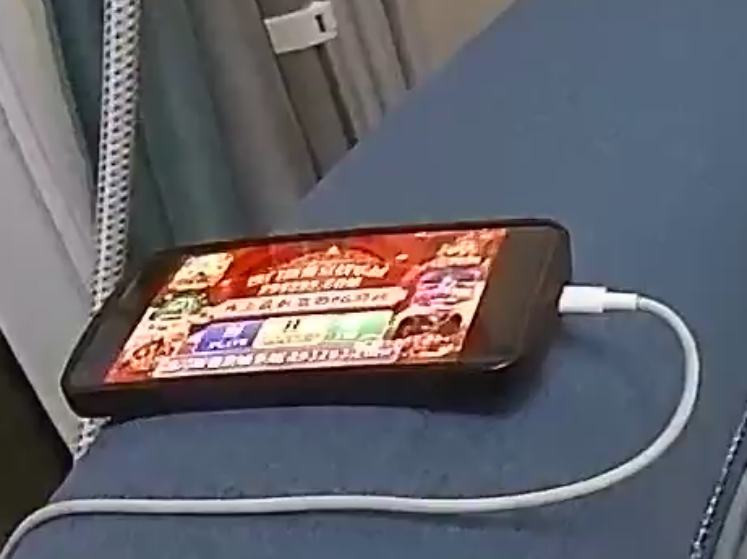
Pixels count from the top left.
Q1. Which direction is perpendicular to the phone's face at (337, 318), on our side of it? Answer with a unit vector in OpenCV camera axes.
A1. x=-0.24, y=-0.81, z=-0.54

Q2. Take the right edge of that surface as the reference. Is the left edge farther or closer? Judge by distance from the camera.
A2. Farther.

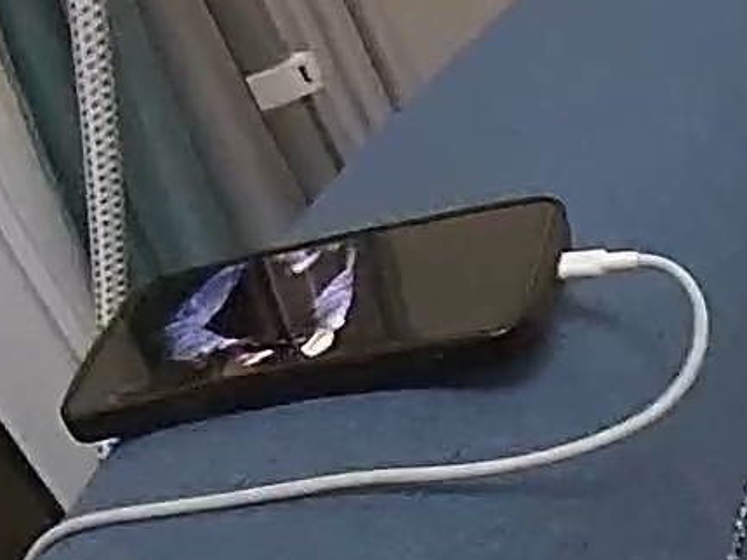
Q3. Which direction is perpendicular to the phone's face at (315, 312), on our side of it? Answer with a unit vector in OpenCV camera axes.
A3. x=-0.34, y=-0.81, z=-0.48

